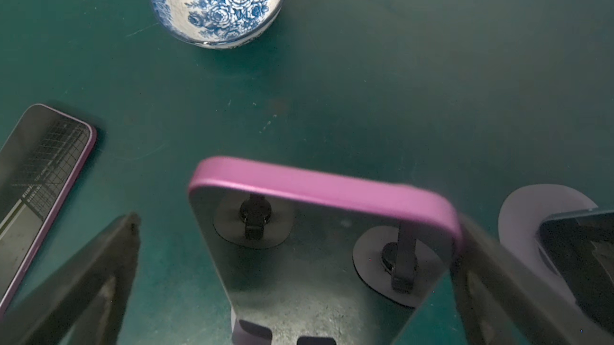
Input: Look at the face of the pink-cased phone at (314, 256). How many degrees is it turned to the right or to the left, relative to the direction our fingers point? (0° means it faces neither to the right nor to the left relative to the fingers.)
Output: To the left by 11°
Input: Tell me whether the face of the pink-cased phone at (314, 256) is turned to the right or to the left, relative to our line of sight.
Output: To the left
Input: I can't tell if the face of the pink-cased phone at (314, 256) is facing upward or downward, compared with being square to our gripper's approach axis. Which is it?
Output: Downward
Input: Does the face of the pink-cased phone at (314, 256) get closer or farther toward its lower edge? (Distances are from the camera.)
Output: Farther
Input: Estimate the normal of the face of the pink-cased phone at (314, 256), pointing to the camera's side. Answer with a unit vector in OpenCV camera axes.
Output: x=-0.14, y=0.84, z=-0.52
